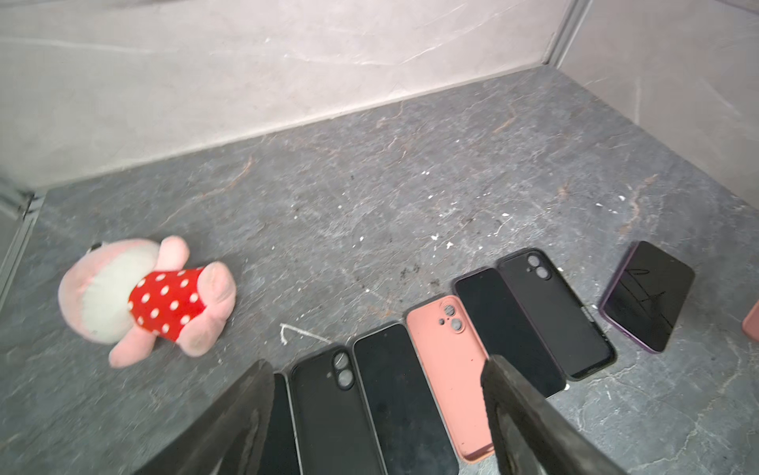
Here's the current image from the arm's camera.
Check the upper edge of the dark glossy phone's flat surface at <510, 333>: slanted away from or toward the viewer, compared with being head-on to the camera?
away
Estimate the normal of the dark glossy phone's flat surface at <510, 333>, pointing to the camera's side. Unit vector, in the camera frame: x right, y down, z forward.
x=0.00, y=-0.51, z=-0.86
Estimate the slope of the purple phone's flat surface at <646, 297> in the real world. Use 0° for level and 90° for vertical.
1 degree
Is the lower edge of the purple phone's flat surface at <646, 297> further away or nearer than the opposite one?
nearer
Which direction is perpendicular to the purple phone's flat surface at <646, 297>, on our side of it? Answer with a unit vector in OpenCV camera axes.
x=-0.01, y=-0.53, z=-0.85
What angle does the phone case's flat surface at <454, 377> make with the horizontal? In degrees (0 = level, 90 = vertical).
2 degrees
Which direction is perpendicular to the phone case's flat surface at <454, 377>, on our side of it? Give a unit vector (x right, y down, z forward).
x=-0.02, y=-0.51, z=-0.86
